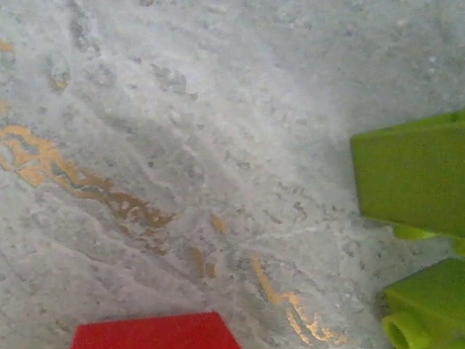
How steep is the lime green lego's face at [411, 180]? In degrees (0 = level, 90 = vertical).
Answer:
90 deg
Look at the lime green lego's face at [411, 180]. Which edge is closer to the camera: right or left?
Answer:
the right edge
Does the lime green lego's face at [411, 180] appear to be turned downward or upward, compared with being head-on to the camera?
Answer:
down
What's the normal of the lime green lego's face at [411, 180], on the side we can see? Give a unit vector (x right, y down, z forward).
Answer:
(-0.94, 0.23, -0.25)
